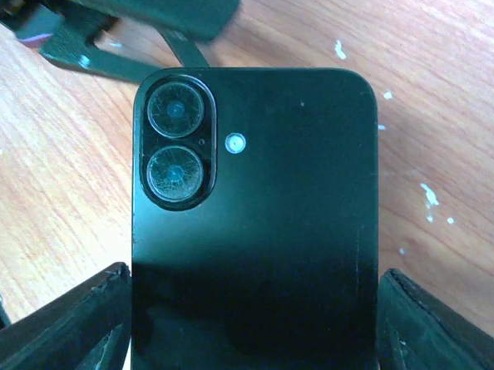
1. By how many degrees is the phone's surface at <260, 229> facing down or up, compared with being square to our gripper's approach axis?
31 deg up
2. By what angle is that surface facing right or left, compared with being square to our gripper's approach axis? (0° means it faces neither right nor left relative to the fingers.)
1 deg right
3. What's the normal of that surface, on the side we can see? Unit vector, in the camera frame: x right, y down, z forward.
x=-0.02, y=-0.02, z=-1.00
